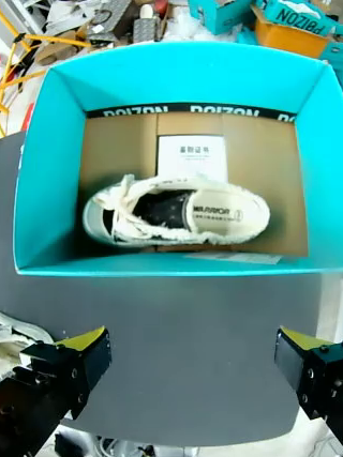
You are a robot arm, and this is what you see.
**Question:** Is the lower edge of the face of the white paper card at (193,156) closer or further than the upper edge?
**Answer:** Closer.

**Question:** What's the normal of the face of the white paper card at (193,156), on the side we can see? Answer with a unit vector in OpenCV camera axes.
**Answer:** (-0.10, -0.08, -0.99)

